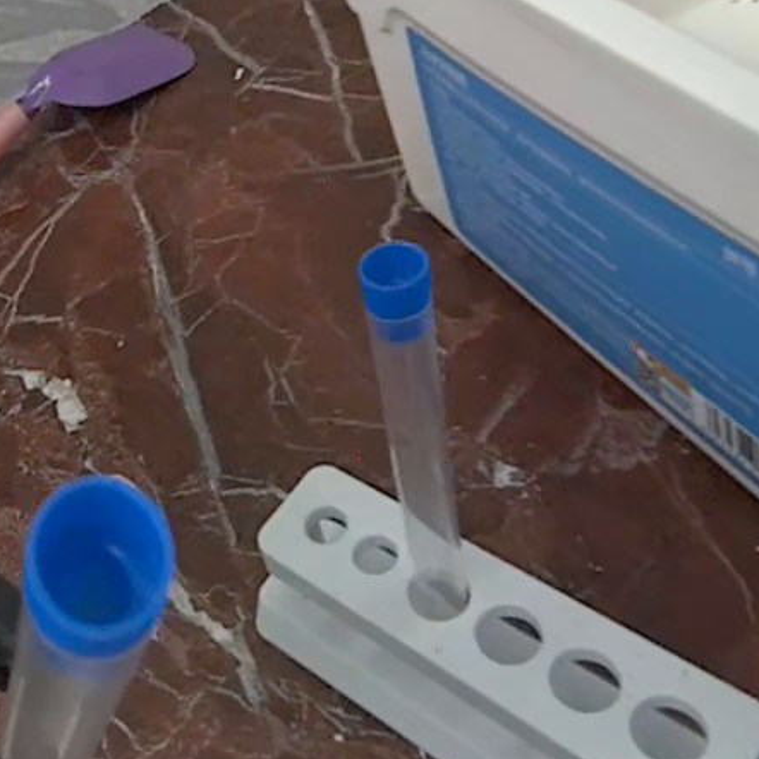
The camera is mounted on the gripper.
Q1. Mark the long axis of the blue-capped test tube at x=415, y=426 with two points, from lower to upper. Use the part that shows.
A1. x=441, y=619 and x=391, y=240

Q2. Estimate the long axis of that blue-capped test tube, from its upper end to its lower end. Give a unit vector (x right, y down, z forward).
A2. (0.10, 0.68, 0.73)

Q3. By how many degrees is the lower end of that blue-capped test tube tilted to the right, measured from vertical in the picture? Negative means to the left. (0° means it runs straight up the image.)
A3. 8

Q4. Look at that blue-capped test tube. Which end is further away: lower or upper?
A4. lower

